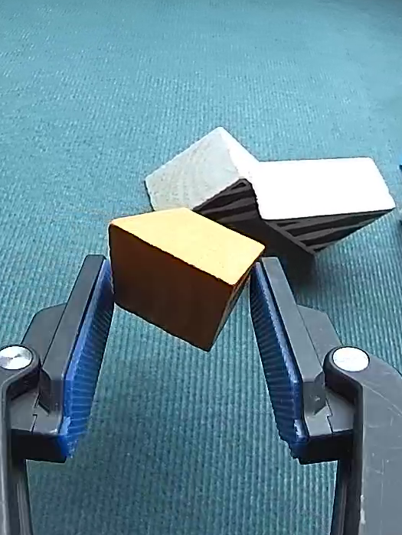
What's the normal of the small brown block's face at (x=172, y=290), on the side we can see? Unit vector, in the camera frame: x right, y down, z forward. x=-0.42, y=0.67, z=-0.61
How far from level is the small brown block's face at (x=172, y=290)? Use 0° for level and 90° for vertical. 85°
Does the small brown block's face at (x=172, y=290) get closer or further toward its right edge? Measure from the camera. closer
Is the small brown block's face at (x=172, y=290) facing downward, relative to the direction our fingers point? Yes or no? yes
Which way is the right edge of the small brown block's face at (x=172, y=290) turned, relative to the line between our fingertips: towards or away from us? towards
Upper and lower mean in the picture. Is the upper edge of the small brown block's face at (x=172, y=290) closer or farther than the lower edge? closer
